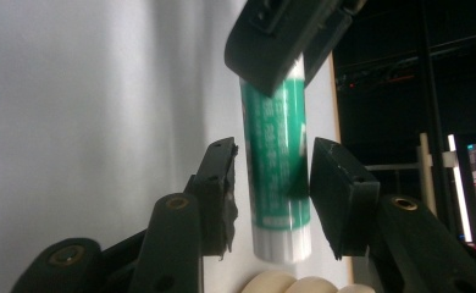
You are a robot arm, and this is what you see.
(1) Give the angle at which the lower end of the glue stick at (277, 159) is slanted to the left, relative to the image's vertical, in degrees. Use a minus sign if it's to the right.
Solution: -1
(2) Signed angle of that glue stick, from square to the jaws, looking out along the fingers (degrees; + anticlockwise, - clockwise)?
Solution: 3
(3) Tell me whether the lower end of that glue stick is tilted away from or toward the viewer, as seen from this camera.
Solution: Away.
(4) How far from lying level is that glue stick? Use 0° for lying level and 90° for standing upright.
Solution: 10°.
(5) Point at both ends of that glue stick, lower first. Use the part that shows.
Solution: (279, 263) and (275, 59)
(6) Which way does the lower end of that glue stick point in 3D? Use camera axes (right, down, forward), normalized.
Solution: (0.06, 0.97, 0.23)
